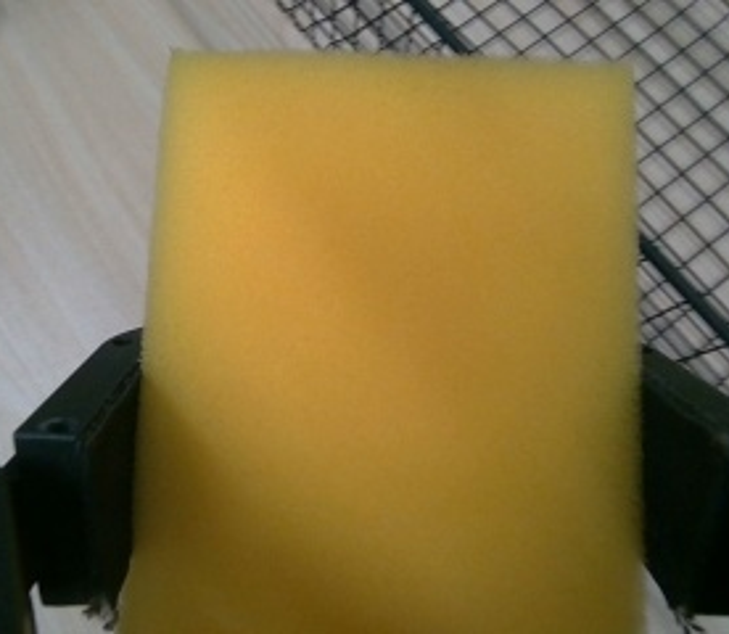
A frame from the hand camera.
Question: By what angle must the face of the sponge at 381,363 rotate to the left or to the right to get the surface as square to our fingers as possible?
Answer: Turn it to the right by 3°

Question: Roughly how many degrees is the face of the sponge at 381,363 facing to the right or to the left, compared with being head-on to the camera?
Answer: To the right by 5°

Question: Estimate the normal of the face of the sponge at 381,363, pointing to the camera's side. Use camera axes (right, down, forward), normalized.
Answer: (0.05, -0.03, -1.00)

